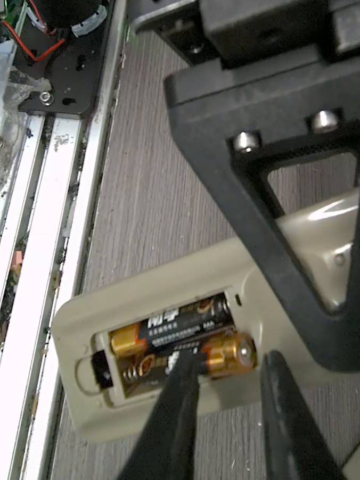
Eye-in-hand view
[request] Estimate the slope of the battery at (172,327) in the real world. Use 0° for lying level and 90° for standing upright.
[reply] 24°
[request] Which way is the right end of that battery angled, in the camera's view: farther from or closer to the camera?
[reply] closer
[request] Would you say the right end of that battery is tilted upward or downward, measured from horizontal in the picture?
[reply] up
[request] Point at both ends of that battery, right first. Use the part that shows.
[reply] (229,308) and (111,348)
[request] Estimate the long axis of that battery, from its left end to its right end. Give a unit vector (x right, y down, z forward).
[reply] x=0.86, y=-0.31, z=-0.41
